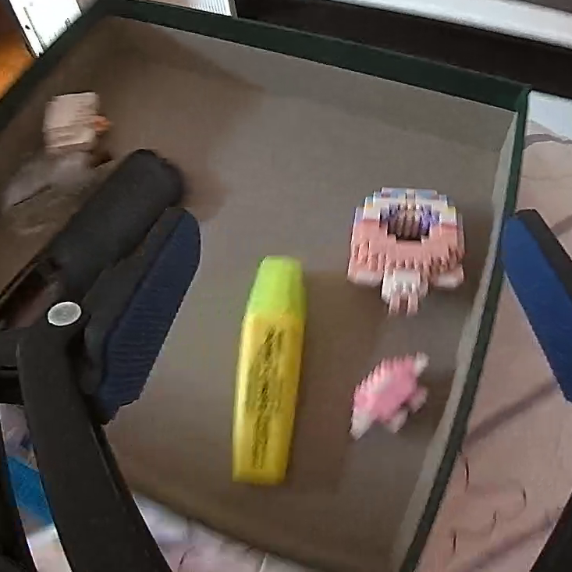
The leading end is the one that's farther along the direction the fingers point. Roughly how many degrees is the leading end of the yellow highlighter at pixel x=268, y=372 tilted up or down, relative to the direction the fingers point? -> up by 36°
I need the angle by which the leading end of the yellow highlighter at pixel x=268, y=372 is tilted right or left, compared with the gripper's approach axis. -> right by 3°
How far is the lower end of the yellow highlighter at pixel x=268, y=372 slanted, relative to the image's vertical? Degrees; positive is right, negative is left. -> -5
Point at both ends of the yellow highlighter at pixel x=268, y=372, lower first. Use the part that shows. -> x=260, y=485 and x=279, y=256
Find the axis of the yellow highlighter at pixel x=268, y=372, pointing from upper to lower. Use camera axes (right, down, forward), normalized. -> x=-0.10, y=0.96, z=-0.27
